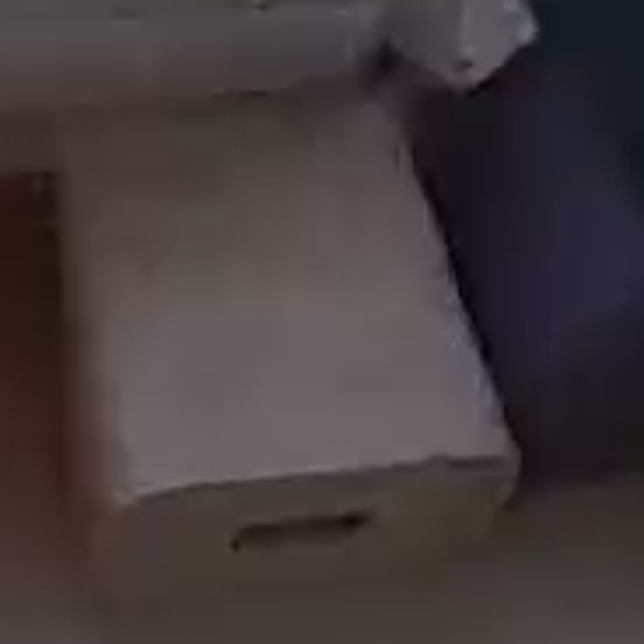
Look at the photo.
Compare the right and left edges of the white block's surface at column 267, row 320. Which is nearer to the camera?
Left.
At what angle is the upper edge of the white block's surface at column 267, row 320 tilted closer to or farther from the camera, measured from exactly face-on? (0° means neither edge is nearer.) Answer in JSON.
{"direction": "farther", "degrees": 38}
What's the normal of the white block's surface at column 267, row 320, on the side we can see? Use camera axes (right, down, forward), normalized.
(0.19, -0.61, -0.77)
